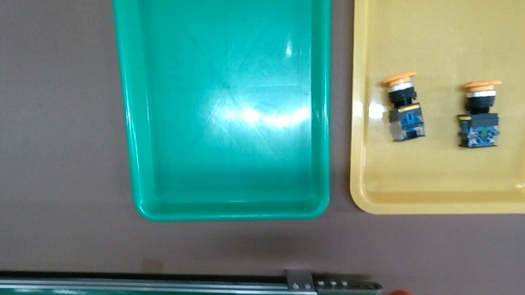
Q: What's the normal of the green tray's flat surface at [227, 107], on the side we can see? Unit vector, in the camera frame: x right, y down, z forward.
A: (-0.07, 0.02, -1.00)
